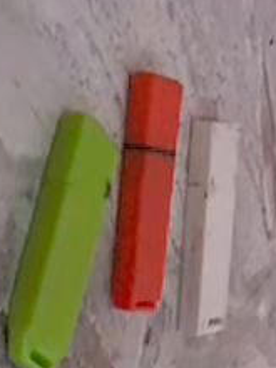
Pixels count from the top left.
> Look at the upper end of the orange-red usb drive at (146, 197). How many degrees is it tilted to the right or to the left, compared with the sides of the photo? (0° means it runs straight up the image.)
Right by 6°.
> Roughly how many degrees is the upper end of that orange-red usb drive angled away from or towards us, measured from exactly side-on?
Away by 3°.
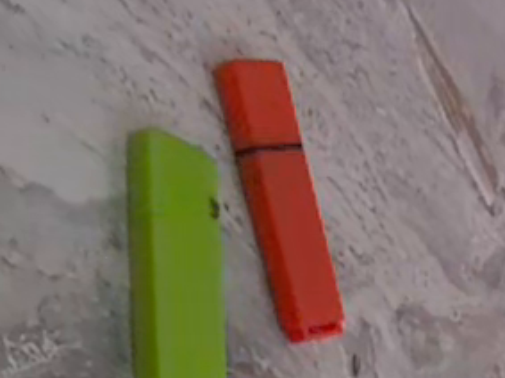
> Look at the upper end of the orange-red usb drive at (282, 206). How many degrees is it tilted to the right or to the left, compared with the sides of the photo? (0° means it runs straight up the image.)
Left by 14°.
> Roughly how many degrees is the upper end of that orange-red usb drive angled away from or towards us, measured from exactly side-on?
Away by 5°.
